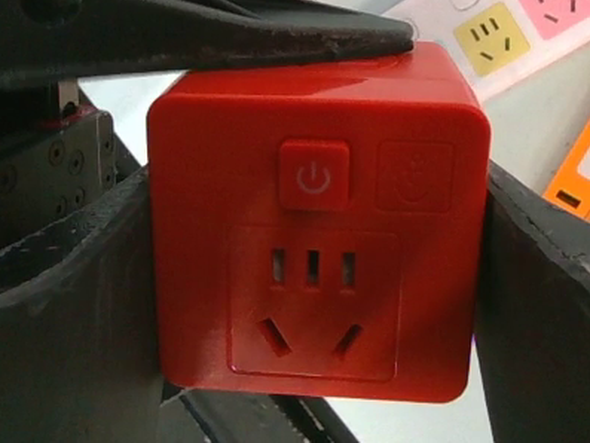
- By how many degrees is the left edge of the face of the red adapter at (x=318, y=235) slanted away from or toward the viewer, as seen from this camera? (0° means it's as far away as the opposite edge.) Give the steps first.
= Normal (right, down, forward): (-0.07, 0.34, -0.94)
Result: Away from the viewer by 2°.
